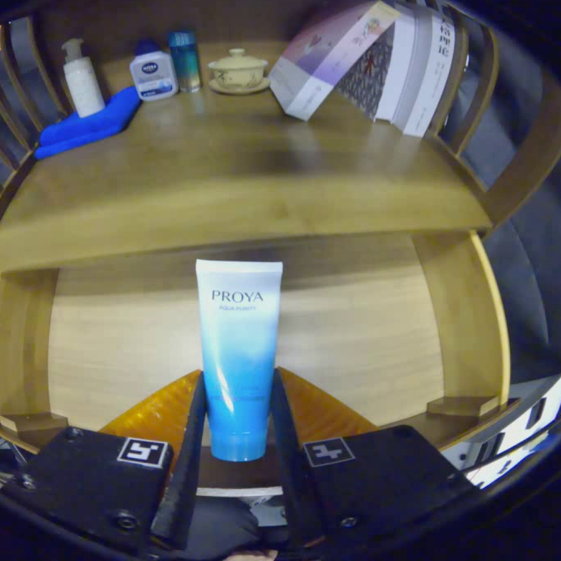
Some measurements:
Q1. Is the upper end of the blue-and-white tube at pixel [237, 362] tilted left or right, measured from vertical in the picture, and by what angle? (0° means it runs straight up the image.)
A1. 0°

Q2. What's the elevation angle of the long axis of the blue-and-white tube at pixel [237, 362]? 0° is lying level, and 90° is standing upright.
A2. 21°

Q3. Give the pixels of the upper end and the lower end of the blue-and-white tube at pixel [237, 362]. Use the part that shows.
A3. [238, 260] and [238, 461]

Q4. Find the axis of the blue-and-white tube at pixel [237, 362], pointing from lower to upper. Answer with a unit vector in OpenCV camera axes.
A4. (0.00, -1.00, 0.01)

